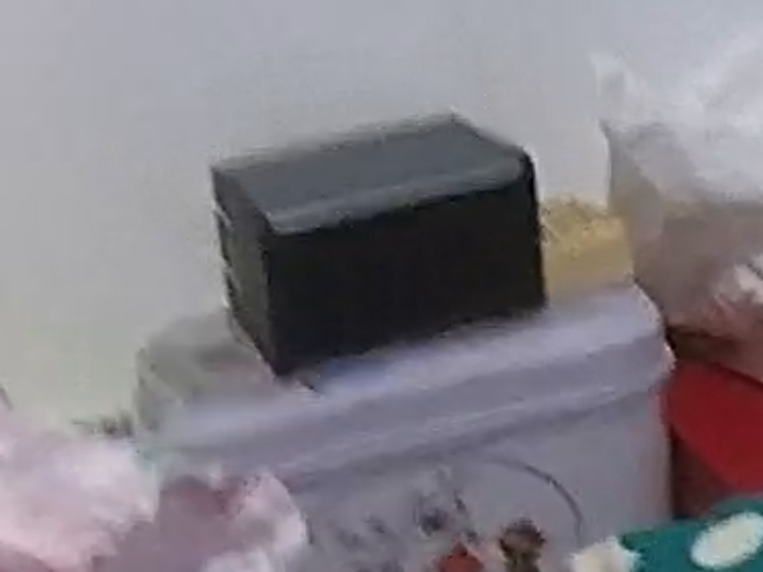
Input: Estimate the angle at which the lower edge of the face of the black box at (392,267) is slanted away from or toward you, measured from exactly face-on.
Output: 4 degrees away.
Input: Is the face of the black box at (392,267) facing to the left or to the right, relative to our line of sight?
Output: Right.
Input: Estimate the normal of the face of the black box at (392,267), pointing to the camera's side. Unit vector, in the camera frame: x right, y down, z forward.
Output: (0.19, 0.09, -0.98)
